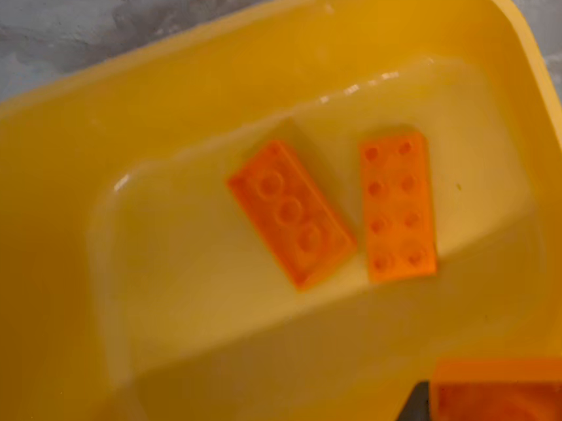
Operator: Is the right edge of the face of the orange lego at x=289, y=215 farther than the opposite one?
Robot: nope
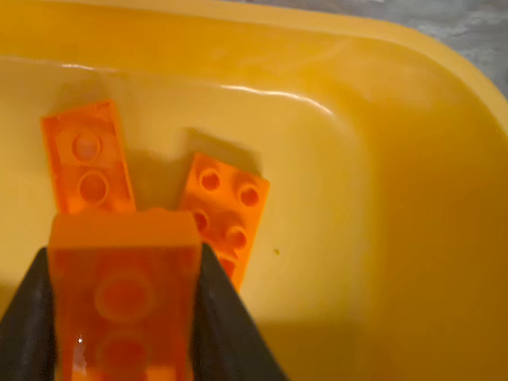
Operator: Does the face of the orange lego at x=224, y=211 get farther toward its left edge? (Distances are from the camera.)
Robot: nope
